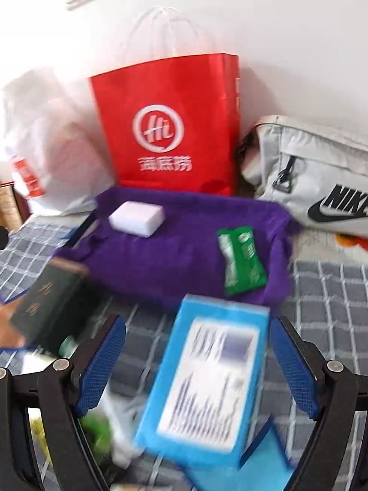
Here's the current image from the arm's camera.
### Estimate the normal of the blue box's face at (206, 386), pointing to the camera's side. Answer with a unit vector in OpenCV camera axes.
[-0.13, -0.68, -0.72]

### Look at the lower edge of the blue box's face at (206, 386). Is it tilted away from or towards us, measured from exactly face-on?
Towards.

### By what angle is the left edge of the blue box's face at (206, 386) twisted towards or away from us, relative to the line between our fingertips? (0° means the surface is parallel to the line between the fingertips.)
5 deg away.

